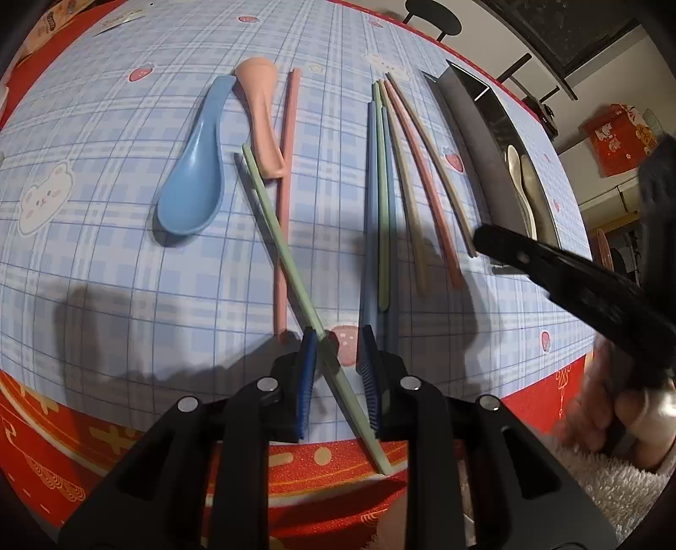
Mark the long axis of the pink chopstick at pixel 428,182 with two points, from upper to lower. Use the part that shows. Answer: 384,80 and 458,288
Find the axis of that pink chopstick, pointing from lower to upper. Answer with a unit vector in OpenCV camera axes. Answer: x=-0.17, y=-0.97, z=0.18
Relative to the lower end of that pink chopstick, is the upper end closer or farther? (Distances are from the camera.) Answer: farther
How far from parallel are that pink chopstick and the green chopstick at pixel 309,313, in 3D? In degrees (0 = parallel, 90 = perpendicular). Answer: 15°
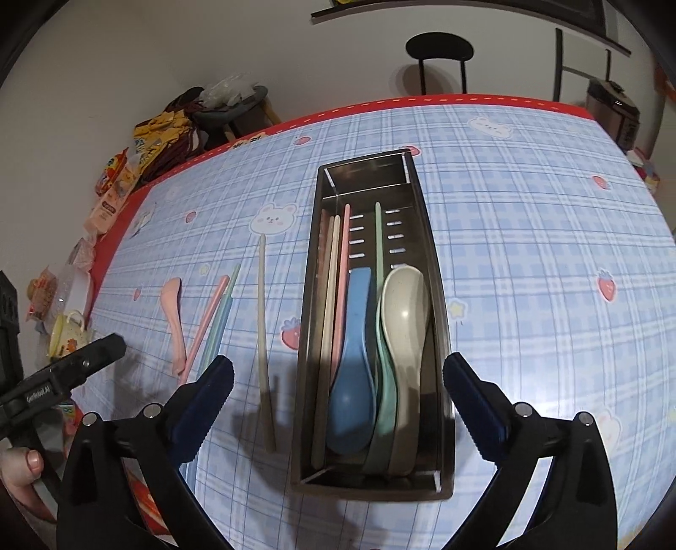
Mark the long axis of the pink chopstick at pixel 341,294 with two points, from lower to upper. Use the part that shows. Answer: 334,384 and 347,204
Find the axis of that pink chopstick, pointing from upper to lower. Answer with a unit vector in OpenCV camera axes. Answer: x=-0.07, y=0.81, z=-0.58
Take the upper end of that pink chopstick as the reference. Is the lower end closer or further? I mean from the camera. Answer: closer
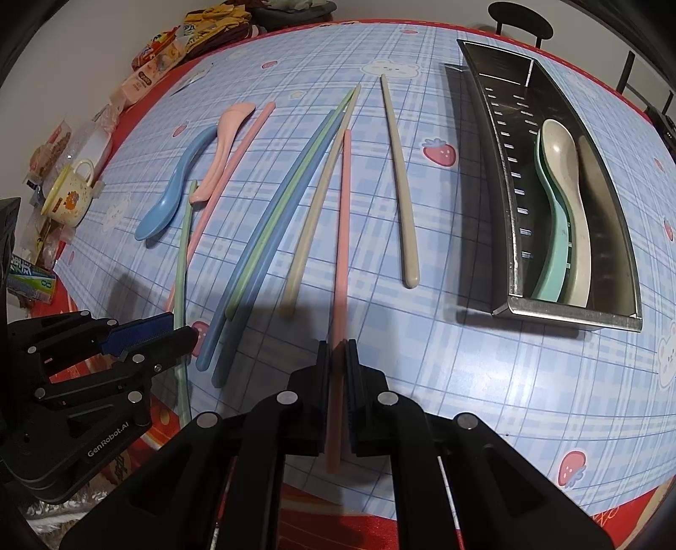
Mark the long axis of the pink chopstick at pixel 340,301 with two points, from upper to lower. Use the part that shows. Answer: 347,129 and 332,472
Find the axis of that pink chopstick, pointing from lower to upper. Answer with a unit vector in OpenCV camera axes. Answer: x=0.04, y=-0.94, z=0.35
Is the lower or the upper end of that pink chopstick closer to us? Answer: lower
